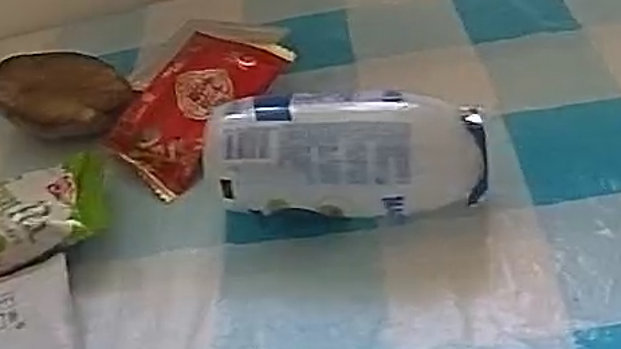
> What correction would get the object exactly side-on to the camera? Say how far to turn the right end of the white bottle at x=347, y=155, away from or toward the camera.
turn it 10° away from the camera
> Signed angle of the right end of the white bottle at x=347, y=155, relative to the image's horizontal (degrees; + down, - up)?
-1
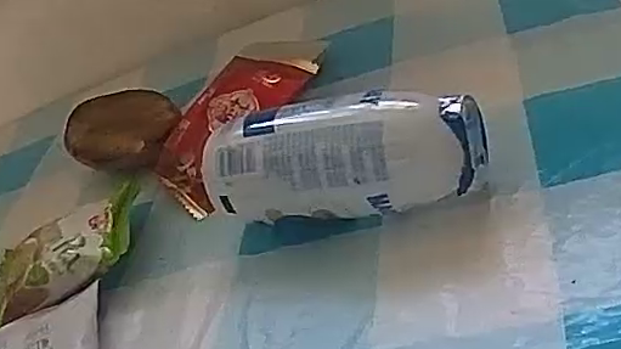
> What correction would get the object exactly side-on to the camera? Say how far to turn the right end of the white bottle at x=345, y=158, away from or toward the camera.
turn it 23° away from the camera
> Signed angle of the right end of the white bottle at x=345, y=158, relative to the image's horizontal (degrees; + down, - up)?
-7
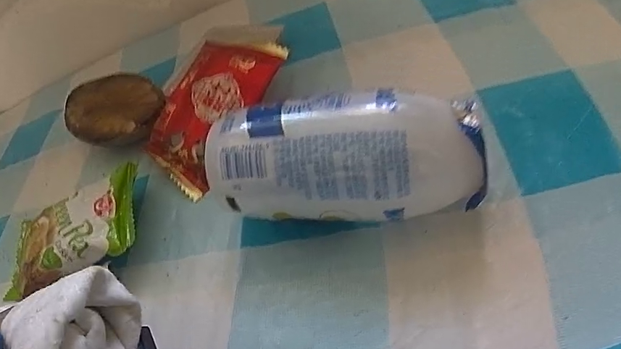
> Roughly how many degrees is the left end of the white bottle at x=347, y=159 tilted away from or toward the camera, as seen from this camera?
12° away
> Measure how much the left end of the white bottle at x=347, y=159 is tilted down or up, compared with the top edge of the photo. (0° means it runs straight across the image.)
4° down
